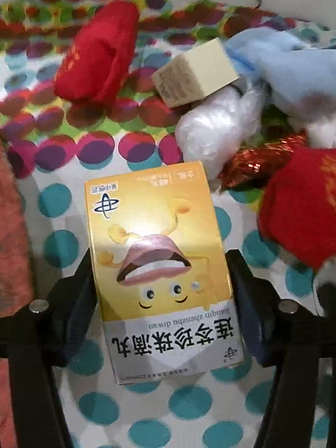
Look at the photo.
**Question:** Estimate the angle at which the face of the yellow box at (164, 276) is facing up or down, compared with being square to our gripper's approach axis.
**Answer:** up by 35 degrees

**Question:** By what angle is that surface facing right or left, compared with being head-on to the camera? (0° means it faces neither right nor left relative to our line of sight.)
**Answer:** left by 2 degrees

